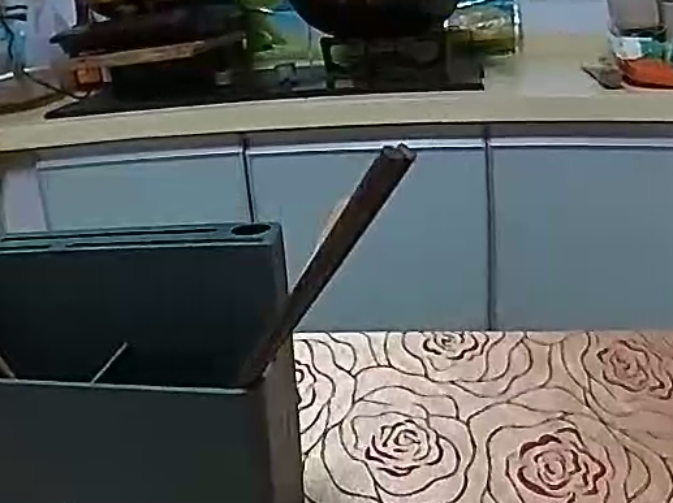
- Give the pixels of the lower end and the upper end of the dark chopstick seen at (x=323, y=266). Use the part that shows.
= (x=239, y=387) and (x=403, y=144)
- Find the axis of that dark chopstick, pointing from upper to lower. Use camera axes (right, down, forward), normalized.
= x=-0.44, y=0.65, z=0.62
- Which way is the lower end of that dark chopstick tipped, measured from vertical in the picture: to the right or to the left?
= to the left
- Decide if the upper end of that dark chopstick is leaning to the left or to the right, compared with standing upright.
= to the right
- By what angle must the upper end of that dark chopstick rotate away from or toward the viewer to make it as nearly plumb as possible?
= turn it 28 degrees away from the viewer
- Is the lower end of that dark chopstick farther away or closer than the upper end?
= farther away
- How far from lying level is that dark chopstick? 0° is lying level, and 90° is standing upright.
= 51 degrees
